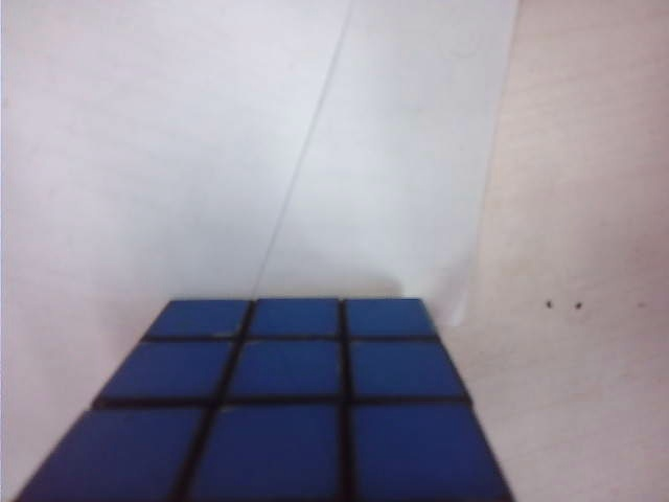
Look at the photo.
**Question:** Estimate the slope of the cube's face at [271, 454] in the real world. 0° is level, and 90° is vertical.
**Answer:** 87 degrees

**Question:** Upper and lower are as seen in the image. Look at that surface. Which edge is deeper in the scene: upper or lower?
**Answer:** the upper edge

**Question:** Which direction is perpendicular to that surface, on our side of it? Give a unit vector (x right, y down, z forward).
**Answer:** x=0.03, y=-0.93, z=-0.37

